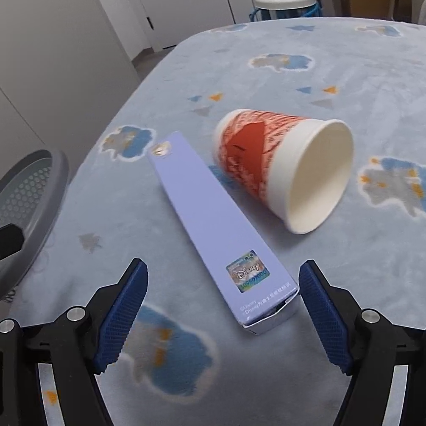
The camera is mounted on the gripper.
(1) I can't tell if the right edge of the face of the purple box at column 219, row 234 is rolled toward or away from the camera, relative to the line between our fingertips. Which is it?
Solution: toward
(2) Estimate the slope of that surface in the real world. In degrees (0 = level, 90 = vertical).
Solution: 1°
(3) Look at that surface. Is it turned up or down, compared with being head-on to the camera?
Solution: up
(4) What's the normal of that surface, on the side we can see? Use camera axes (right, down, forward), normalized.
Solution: (-0.31, -0.51, -0.80)
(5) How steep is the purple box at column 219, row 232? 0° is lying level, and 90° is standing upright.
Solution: 0°
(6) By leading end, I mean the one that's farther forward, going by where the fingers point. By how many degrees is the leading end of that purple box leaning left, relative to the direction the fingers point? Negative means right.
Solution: 31
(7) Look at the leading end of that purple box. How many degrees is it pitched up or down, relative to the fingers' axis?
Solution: 31° up
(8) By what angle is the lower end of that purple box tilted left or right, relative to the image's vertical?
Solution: 32° right
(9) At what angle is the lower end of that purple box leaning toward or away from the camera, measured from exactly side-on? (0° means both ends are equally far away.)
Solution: 39° toward
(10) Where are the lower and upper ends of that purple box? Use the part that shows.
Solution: column 277, row 324 and column 163, row 139
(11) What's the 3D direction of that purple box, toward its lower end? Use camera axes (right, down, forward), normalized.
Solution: (0.43, 0.68, -0.60)
